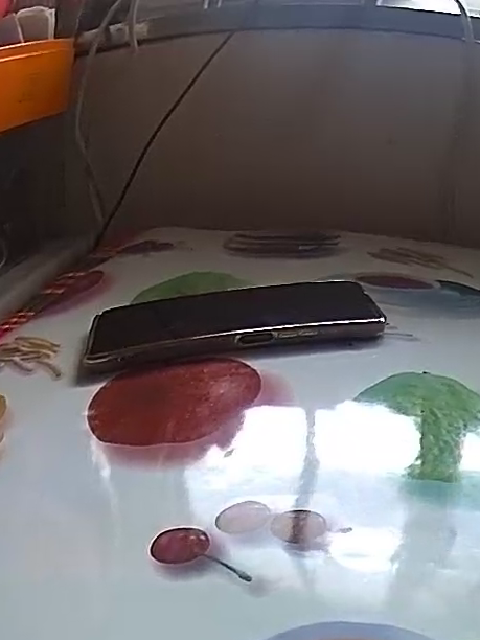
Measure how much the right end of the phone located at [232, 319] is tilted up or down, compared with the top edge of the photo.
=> Up by 8°
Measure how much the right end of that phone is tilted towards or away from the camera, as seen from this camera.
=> Away from the camera by 5°
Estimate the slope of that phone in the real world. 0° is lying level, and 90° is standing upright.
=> 0°
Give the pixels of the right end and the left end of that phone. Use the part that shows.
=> [386, 307] and [80, 348]
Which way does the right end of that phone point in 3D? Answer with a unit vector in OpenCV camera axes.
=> [0.99, -0.08, 0.09]
